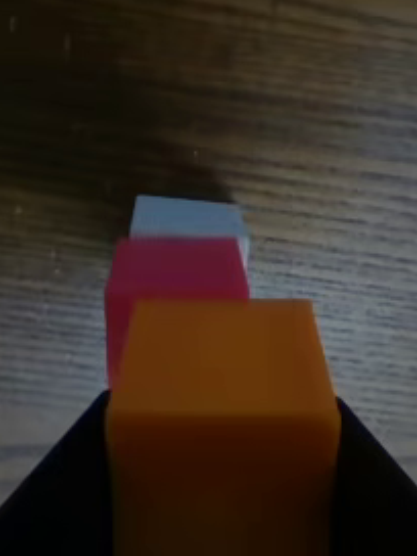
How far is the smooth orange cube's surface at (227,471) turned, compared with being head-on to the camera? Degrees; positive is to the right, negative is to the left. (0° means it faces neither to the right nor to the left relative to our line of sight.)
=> 3
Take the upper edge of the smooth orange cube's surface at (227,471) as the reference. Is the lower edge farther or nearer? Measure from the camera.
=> farther
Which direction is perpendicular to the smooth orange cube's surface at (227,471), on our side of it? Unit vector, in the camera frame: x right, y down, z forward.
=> [0.02, 0.35, -0.94]
